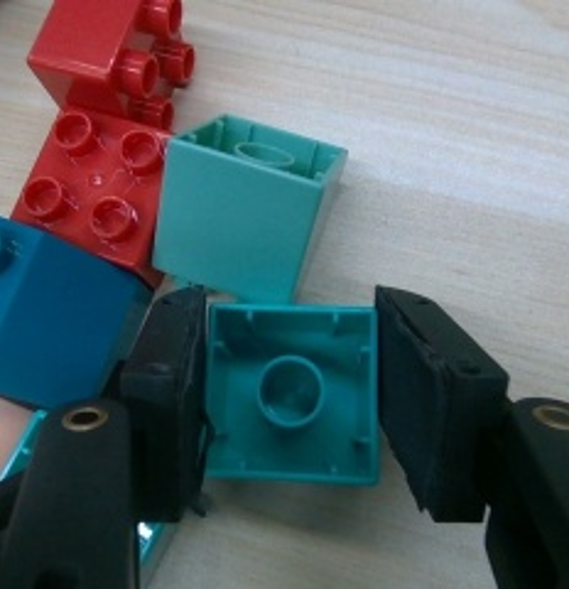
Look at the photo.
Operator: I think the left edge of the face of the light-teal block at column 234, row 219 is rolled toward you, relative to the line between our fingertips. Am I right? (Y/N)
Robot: N
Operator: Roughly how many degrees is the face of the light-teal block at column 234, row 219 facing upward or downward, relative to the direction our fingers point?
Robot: 7 degrees downward.
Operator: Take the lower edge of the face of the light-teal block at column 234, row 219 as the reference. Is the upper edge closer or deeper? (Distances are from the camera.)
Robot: Closer.
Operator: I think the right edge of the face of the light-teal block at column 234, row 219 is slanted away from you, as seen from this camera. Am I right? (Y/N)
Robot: N
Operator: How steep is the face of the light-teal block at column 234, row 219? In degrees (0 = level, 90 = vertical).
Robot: 39 degrees.
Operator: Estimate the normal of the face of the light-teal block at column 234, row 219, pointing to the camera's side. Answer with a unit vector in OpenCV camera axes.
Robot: x=-0.19, y=0.40, z=-0.90
